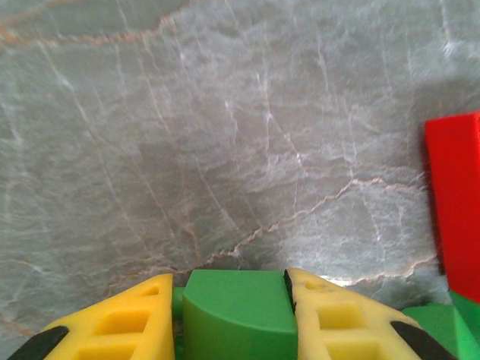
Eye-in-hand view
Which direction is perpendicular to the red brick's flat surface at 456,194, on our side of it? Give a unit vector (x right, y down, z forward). [-0.96, 0.20, -0.18]
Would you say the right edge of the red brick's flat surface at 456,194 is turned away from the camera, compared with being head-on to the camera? no
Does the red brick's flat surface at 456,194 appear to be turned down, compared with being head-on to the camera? yes
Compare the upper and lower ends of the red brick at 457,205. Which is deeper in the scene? the lower end
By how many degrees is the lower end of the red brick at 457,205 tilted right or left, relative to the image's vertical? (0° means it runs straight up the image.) 4° right
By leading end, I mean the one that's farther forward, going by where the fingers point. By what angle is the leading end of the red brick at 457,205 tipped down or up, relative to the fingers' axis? 73° up
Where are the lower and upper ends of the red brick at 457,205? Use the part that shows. 463,301 and 452,115
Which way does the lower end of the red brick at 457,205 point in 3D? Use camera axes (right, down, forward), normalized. [0.17, 0.97, 0.16]
